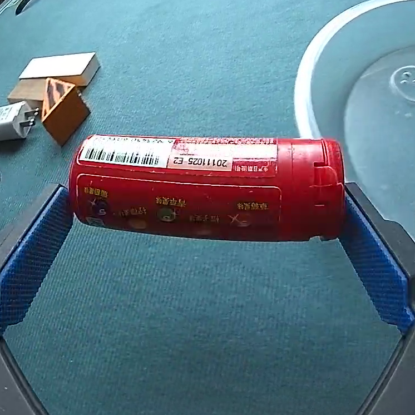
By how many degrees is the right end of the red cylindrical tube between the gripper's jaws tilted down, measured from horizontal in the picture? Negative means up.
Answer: 3
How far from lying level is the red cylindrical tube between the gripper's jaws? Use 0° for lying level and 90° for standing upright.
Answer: 7°
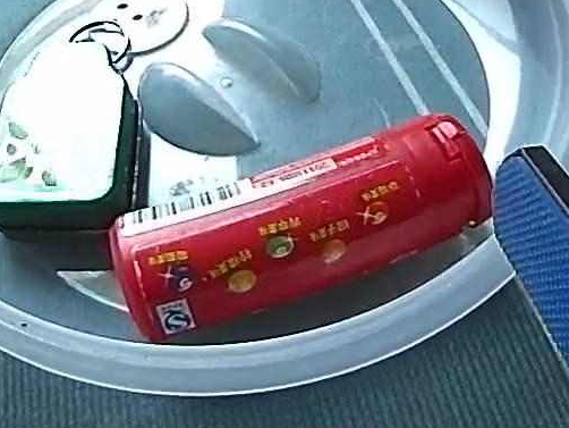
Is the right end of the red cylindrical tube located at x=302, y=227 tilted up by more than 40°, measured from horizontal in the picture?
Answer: nope
